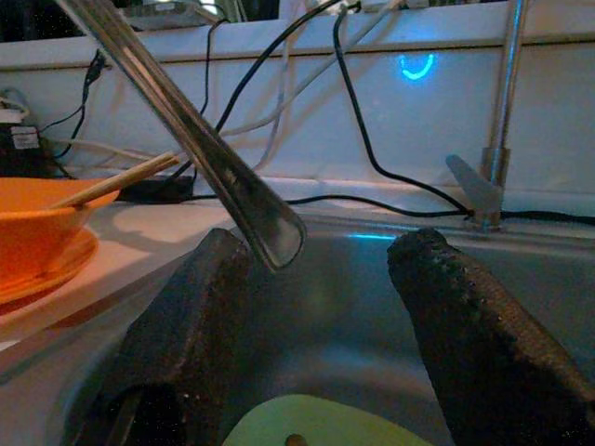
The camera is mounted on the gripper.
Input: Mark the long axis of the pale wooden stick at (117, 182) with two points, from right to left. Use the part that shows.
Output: (177, 156) and (50, 211)
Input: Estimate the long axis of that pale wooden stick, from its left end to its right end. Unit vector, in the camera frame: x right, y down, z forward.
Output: [0.91, -0.31, -0.26]
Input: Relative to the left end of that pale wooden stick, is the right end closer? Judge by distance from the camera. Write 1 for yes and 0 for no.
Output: 1
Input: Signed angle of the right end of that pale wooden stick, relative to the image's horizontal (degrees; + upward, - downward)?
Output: 23
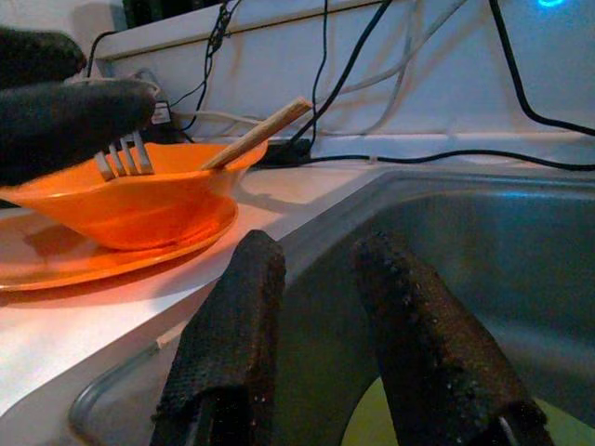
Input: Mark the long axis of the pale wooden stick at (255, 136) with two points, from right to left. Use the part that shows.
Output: (309, 100) and (202, 172)
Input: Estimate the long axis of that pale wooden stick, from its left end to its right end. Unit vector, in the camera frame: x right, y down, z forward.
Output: [0.79, -0.40, -0.46]
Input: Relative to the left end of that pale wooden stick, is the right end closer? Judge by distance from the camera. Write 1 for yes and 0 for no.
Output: 1
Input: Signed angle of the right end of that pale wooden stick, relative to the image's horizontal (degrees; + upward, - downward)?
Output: 34
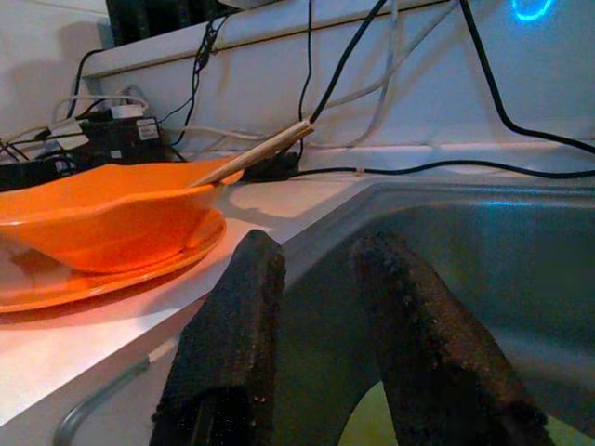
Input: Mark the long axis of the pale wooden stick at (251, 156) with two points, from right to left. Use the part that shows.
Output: (311, 124) and (190, 189)
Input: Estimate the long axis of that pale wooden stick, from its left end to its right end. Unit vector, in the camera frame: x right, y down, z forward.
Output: [0.86, -0.39, -0.32]
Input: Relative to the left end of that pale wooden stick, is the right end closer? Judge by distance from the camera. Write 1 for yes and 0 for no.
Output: 1
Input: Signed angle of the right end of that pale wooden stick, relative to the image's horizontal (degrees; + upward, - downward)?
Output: 28
